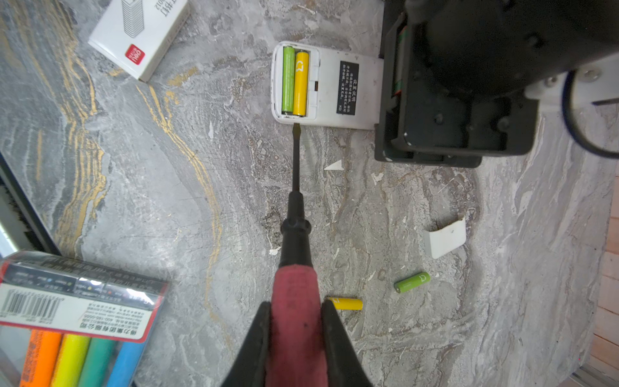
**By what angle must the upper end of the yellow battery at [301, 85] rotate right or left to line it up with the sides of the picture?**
turn it left by 4°

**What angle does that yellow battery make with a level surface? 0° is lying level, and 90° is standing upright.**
0°

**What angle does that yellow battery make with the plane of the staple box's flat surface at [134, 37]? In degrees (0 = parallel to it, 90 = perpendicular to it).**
0°

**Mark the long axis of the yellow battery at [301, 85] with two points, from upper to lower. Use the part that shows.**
[303, 51] and [298, 116]

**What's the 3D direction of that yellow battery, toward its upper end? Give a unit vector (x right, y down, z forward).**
[0.09, -0.98, -0.18]

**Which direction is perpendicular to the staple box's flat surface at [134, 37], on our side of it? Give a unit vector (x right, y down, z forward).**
[0.35, 0.21, -0.91]

